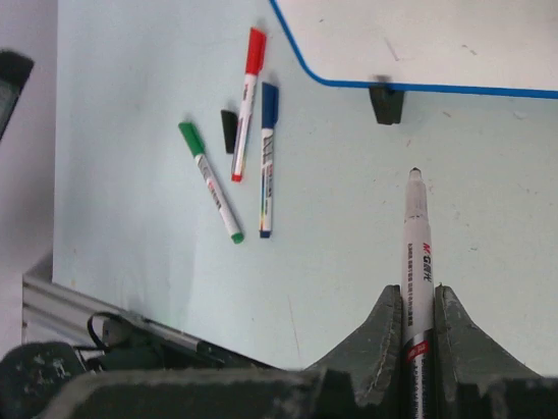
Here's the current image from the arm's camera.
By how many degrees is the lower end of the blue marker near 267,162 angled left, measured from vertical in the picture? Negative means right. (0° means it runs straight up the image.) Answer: 2
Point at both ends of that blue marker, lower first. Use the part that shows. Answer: 265,238 and 270,83
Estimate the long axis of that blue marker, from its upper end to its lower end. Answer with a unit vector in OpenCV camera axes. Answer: [-0.04, 1.00, 0.03]
